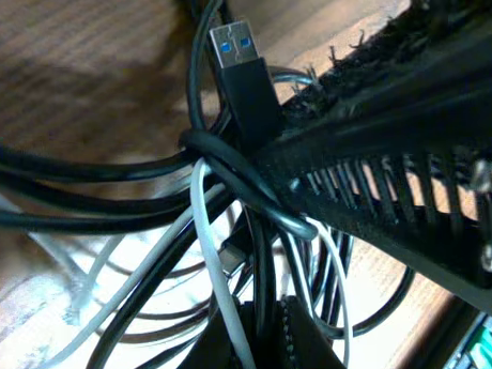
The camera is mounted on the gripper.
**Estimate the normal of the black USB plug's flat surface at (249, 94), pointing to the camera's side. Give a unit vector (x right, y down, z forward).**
x=0.03, y=-0.03, z=-1.00

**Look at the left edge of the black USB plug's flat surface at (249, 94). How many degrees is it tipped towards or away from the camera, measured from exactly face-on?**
3° towards

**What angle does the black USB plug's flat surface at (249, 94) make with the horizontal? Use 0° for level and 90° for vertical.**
28°

